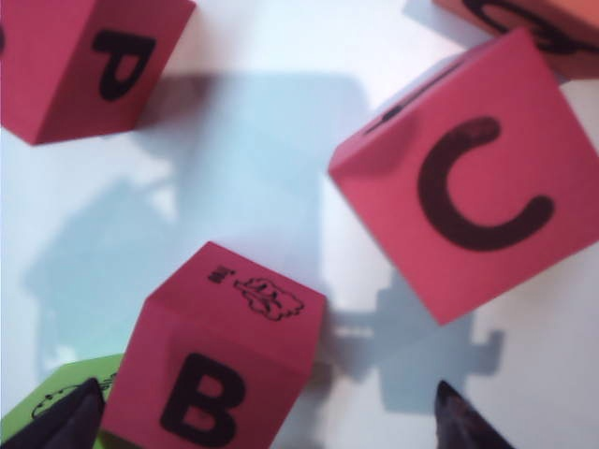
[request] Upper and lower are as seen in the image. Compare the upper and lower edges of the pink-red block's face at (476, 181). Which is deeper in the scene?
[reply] Lower.
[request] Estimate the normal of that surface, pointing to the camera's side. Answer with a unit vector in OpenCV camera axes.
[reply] (-0.15, 0.29, -0.95)
